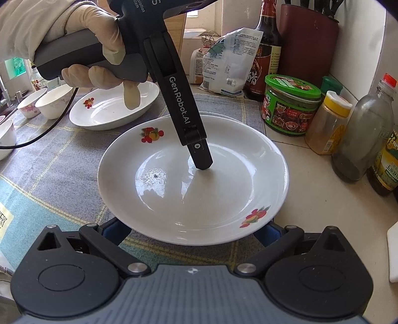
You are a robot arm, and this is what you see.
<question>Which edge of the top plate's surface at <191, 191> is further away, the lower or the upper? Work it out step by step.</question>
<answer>Normal (right, down, forward): x=-0.02, y=-0.73, z=-0.68
Result: Upper.</answer>
